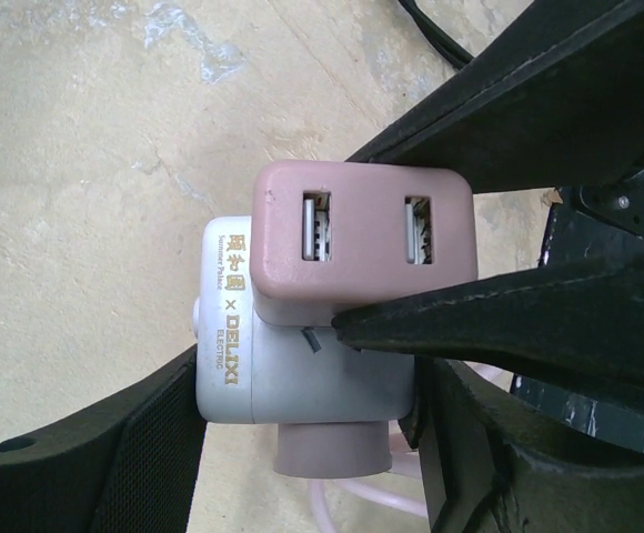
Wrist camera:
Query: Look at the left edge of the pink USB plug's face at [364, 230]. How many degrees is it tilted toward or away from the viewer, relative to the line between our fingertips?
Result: 6° toward
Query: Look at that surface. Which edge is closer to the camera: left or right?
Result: Left
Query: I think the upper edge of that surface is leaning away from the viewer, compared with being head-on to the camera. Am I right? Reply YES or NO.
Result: YES
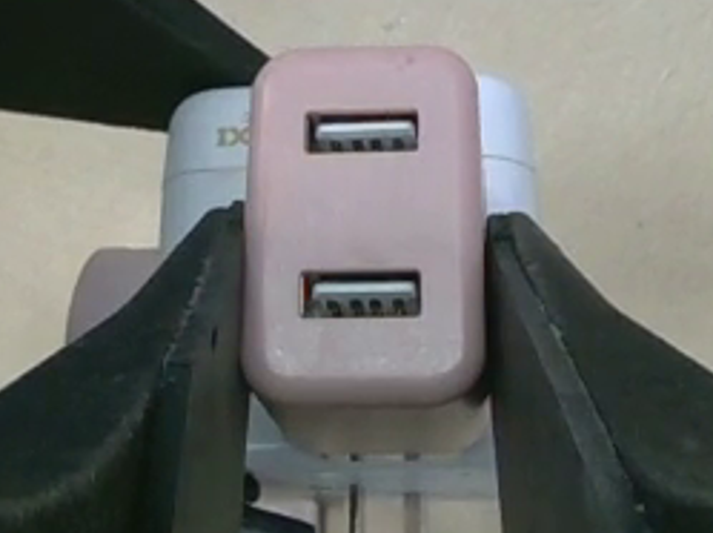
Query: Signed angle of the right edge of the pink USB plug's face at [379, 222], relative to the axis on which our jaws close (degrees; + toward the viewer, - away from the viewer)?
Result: 4
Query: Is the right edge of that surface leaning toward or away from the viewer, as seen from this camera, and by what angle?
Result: 5° toward
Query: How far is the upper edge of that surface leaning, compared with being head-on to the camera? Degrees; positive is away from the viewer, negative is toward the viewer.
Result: 17
